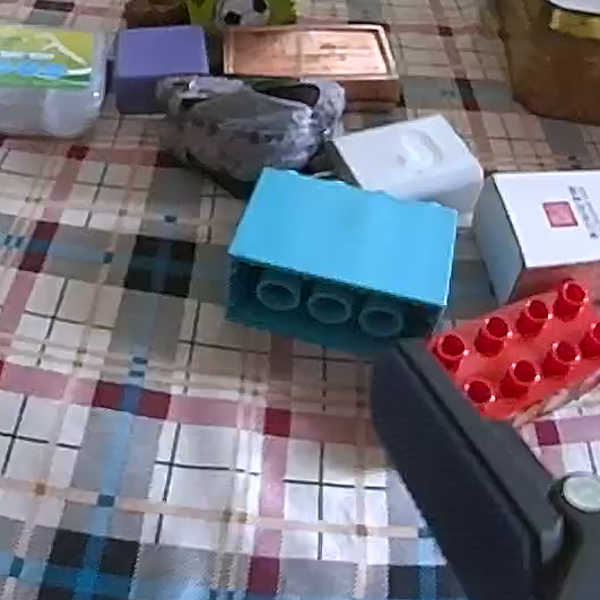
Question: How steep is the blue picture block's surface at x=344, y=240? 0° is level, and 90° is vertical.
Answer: 3°

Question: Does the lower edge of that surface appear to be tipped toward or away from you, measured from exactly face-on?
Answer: toward

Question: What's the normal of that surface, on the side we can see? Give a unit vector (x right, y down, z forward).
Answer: x=0.10, y=-0.60, z=-0.79

